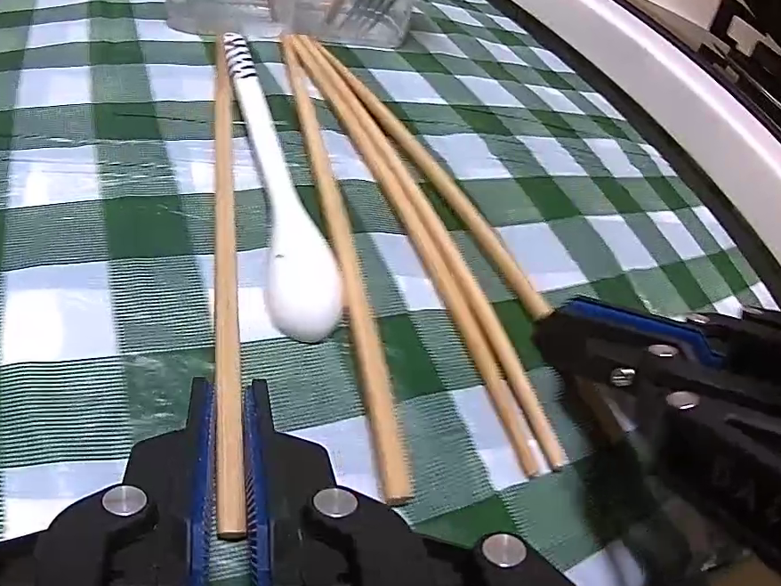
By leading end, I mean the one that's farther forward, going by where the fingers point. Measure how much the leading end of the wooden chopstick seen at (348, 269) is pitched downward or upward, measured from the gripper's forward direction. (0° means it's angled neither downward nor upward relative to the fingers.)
Up by 32 degrees
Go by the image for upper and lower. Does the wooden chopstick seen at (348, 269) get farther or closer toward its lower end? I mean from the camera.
Closer
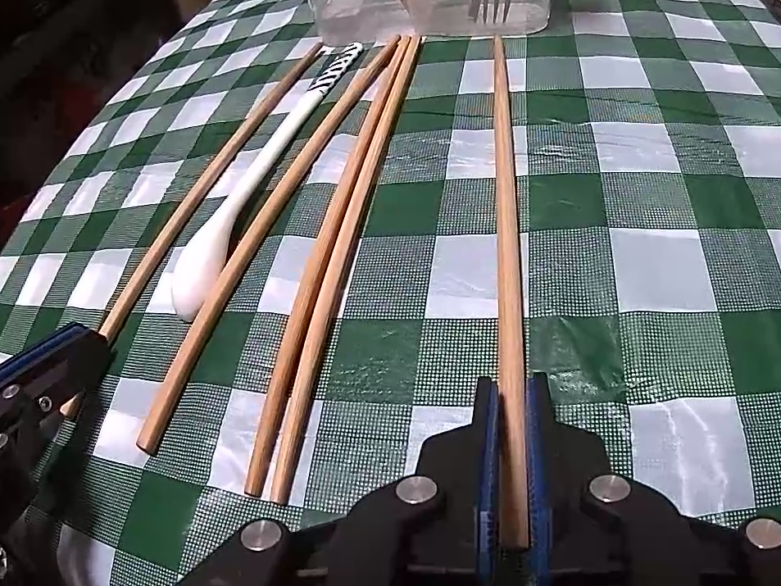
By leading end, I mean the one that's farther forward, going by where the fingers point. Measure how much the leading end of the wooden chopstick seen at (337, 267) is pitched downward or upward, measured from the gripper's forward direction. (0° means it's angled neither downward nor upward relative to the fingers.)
Up by 38 degrees
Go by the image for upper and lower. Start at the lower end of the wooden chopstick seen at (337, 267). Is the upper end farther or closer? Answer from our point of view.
Farther
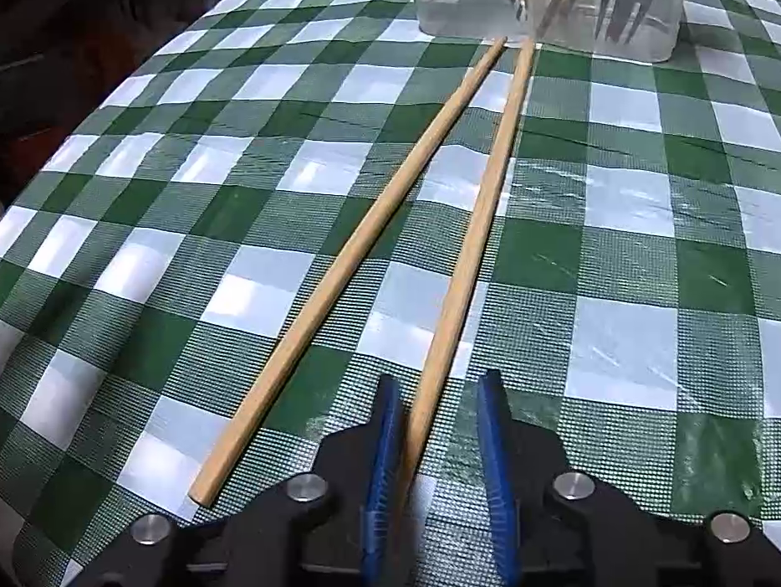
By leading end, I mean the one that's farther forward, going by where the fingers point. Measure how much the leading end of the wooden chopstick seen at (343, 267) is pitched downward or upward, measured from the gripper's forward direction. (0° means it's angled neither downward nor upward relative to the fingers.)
Up by 38 degrees
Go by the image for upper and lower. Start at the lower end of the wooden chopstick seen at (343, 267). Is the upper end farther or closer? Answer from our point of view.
Farther
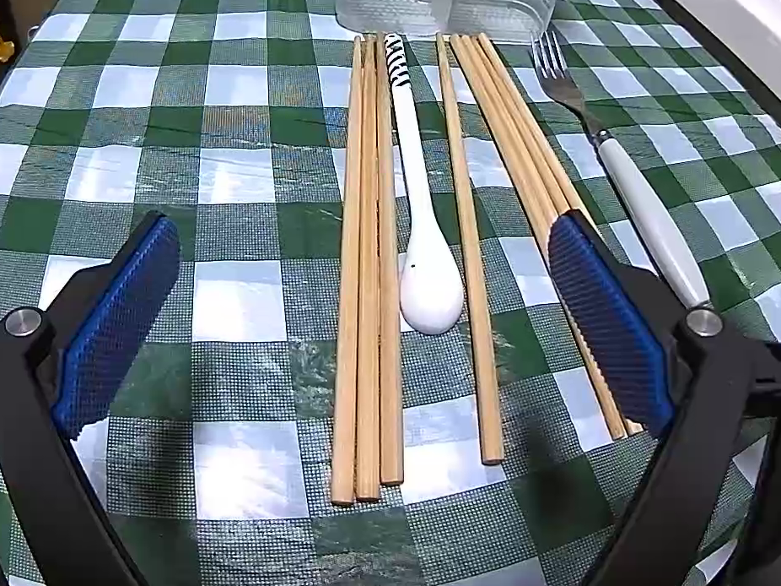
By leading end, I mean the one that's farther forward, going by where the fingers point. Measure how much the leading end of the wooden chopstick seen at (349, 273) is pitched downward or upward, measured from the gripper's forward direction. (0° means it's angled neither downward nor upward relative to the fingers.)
Up by 20 degrees
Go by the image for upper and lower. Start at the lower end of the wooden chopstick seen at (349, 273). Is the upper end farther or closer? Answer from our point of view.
Farther
